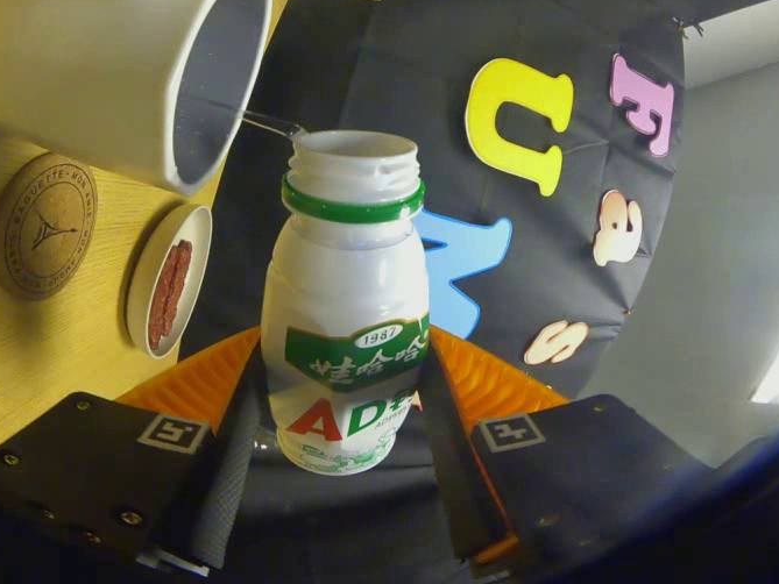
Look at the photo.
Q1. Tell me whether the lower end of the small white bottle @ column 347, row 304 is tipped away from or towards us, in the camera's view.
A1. Away.

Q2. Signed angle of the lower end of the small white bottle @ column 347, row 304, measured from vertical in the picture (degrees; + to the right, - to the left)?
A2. -4

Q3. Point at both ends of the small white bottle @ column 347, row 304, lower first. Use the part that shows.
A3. column 333, row 474 and column 359, row 131

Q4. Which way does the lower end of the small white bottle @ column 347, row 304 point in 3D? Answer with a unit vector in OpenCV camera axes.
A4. (-0.09, 0.90, 0.42)

